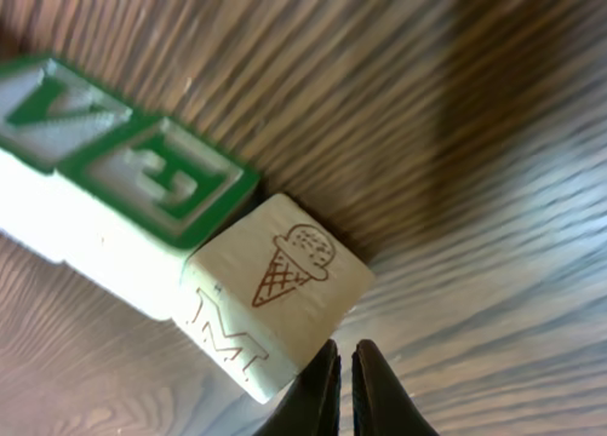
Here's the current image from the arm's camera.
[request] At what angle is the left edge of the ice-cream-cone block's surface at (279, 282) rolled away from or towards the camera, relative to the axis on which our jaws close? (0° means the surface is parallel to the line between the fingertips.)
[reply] 25° towards
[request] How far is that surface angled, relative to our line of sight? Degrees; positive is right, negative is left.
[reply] 18
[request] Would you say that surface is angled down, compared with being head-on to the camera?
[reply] nope
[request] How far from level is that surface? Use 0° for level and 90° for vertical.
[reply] 84°
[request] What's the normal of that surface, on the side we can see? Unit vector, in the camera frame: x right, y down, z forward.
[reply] (0.34, -0.51, -0.79)
